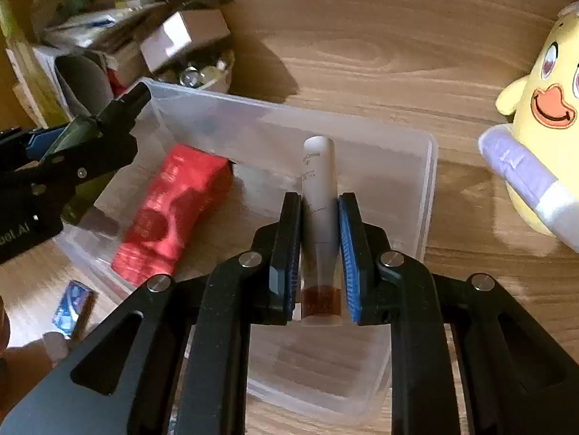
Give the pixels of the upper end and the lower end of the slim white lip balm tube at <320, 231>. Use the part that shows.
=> <320, 136> and <319, 325>
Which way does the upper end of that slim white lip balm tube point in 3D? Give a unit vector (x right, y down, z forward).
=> x=0.05, y=-0.95, z=0.30
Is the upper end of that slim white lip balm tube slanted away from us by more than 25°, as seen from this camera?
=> no
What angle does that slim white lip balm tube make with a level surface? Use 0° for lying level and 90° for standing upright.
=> 14°
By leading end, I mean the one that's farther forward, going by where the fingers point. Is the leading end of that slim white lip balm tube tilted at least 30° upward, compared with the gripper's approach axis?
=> yes
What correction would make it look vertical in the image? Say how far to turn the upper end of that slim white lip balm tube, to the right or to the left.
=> 0°
